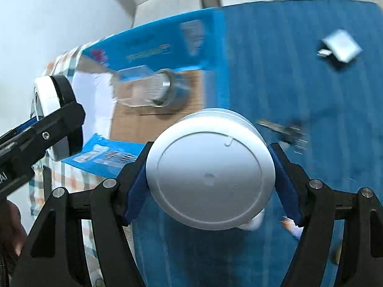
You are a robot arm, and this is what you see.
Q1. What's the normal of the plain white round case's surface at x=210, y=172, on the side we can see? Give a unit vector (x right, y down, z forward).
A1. (-0.21, 0.27, -0.94)

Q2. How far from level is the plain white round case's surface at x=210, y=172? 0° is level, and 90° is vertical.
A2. 19 deg.

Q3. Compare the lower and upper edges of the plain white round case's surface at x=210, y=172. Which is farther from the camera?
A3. Lower.

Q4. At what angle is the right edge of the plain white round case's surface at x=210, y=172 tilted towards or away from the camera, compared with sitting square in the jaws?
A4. 6 deg towards.

